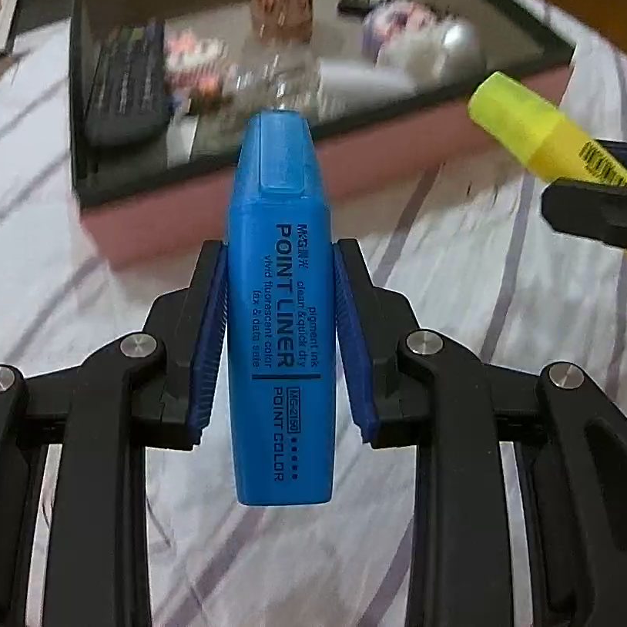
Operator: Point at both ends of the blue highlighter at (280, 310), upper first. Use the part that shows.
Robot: (275, 109) and (285, 506)
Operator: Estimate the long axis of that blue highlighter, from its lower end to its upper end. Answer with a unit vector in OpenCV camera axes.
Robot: (-0.05, -0.99, 0.11)
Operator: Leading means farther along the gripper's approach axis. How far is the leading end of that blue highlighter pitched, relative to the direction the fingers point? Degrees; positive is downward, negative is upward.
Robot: -46
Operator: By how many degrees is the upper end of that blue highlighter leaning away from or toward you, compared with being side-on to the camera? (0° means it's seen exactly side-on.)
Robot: 8° away
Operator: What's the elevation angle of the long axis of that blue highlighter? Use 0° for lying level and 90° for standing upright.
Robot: 17°
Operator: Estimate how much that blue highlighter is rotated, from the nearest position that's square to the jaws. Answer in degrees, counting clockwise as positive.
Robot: -2
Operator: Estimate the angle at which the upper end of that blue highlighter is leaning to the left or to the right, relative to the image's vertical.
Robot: 1° left
